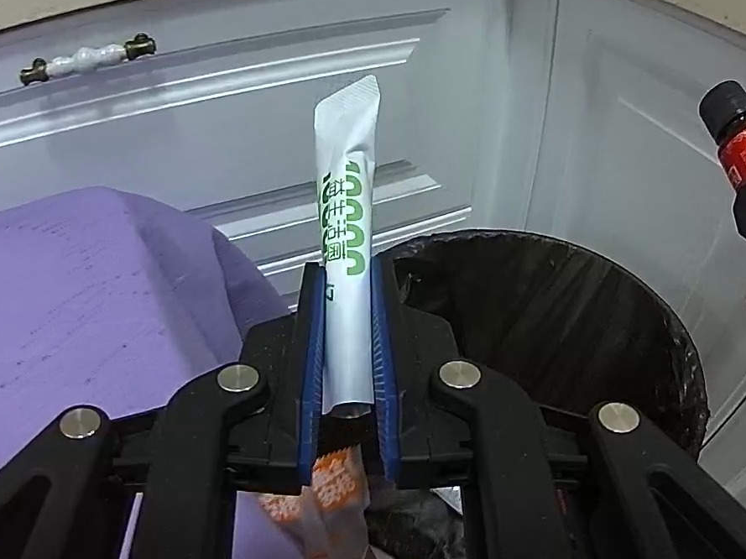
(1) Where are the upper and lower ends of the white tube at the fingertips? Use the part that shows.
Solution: (345, 76) and (350, 415)
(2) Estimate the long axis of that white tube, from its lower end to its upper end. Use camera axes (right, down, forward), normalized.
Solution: [-0.04, -0.91, 0.42]
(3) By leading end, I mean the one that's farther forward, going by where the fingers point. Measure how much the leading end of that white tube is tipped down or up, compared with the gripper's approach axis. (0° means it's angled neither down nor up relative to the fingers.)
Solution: Up by 35°.
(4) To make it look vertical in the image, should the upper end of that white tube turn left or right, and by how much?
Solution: Turn it right by 1°.
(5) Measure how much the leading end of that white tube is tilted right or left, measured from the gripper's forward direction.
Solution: Left by 1°.
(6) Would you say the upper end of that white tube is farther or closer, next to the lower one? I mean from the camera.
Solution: Farther.
